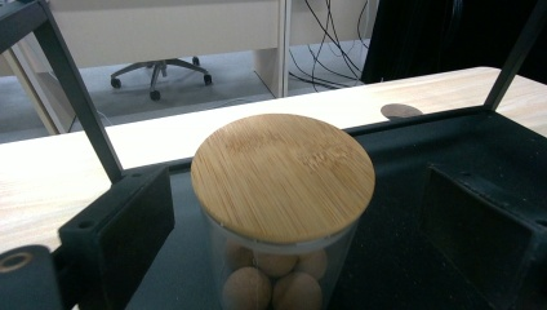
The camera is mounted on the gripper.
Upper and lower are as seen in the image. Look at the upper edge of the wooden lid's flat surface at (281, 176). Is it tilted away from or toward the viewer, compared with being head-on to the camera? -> away from the viewer
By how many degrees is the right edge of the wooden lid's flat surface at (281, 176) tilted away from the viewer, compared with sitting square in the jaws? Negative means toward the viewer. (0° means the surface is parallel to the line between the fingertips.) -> 1
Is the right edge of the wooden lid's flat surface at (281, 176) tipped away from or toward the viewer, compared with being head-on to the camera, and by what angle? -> away from the viewer by 4 degrees
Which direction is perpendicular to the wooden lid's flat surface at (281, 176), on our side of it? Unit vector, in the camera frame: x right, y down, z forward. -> [0.03, -0.76, -0.65]
